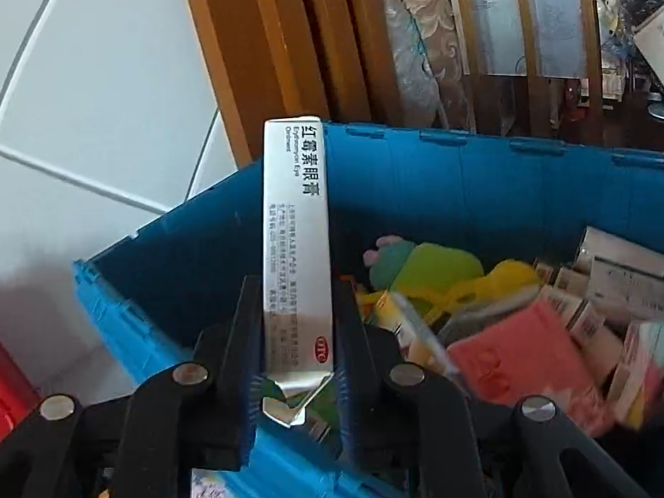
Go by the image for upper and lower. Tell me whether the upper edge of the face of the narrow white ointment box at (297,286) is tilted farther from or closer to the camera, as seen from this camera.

Farther from the camera.

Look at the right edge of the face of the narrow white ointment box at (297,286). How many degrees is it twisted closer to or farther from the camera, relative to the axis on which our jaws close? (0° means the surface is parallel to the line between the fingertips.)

1° farther from the camera.

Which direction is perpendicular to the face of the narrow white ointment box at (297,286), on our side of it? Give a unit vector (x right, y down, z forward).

[0.11, -0.25, -0.96]

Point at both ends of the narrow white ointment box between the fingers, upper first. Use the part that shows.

(293,117) and (298,396)

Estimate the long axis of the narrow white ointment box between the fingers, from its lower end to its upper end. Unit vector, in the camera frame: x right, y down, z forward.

[-0.04, -0.97, 0.24]

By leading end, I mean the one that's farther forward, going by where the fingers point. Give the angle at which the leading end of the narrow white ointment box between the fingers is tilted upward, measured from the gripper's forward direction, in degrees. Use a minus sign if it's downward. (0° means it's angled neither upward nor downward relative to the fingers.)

52

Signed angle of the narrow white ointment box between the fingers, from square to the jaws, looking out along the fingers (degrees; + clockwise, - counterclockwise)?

-1

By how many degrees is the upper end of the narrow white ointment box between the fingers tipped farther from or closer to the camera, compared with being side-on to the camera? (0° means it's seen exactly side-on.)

14° farther from the camera.

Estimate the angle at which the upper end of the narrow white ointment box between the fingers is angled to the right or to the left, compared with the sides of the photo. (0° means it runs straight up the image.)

1° to the left.

